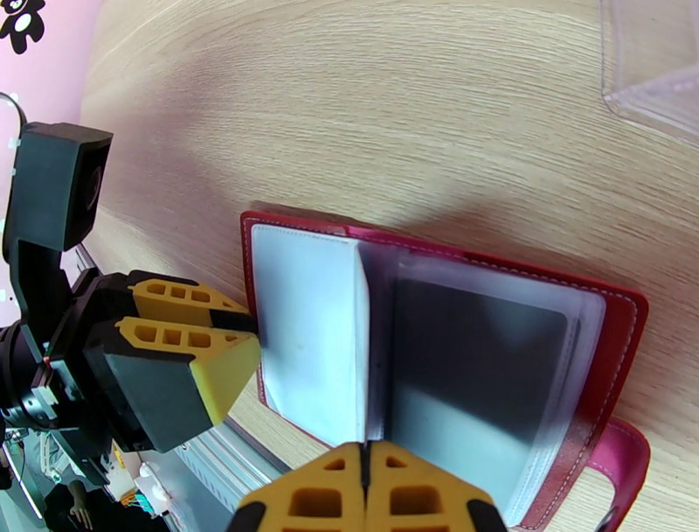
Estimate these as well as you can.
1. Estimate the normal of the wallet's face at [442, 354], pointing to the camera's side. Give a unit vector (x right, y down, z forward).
x=-0.61, y=0.20, z=-0.77
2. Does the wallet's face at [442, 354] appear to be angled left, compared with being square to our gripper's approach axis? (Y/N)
Y
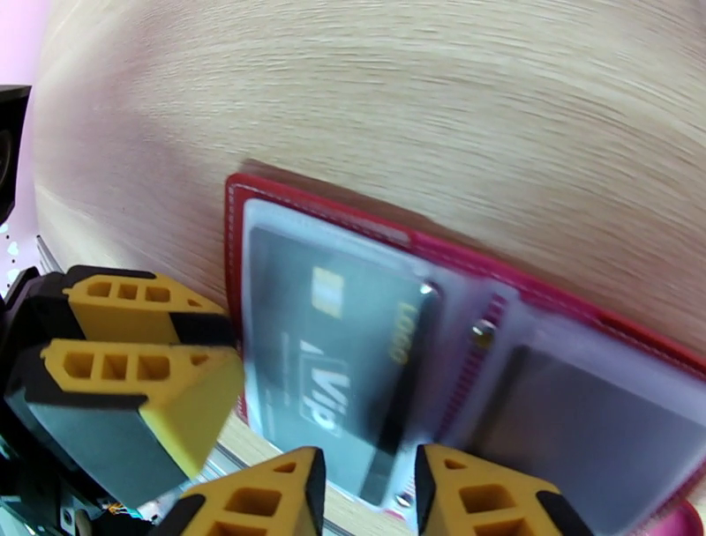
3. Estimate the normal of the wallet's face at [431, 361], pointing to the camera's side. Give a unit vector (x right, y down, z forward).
x=-0.52, y=0.28, z=-0.81
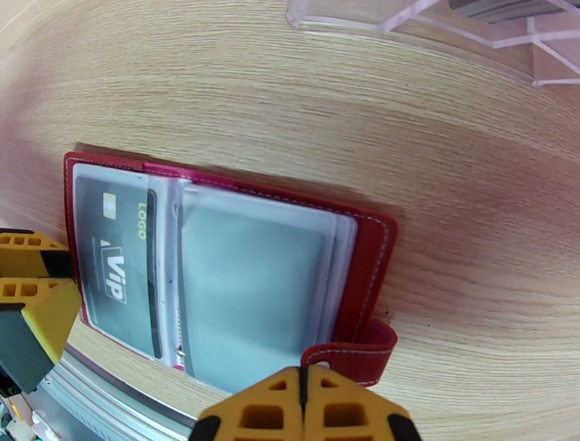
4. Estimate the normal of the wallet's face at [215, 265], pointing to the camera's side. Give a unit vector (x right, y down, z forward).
x=-0.25, y=0.21, z=-0.95
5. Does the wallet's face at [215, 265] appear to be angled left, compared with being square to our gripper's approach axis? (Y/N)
Y
